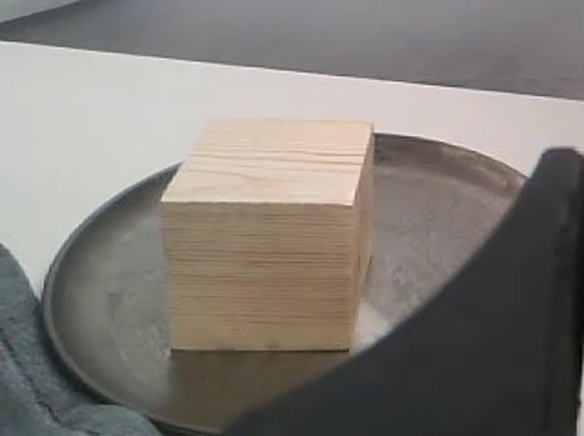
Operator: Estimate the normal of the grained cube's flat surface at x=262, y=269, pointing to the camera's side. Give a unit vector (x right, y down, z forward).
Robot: (-0.14, 0.49, -0.86)
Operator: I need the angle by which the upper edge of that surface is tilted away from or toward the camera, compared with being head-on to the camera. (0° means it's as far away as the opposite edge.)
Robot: Toward by 33 degrees.
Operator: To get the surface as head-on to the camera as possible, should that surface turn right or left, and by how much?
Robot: Turn it right by 11 degrees.
